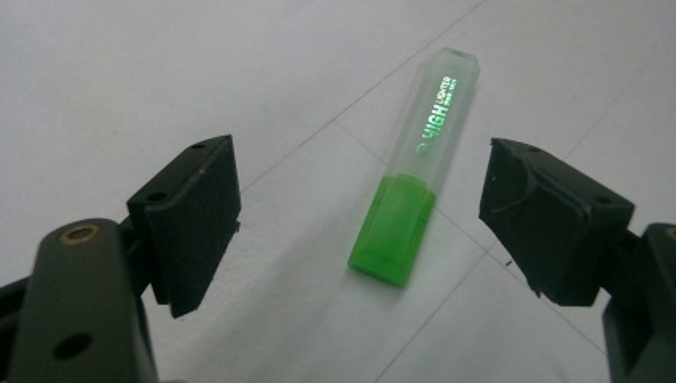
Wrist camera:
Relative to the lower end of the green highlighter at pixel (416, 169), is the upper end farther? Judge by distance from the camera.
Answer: Yes
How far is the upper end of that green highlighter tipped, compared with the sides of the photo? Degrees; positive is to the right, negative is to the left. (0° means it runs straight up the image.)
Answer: 20
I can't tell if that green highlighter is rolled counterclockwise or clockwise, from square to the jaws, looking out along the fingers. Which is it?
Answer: CW
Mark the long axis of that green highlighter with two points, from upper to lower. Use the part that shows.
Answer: (458, 51) and (377, 278)
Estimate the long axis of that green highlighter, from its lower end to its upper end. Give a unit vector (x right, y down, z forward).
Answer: (0.38, -0.86, 0.34)
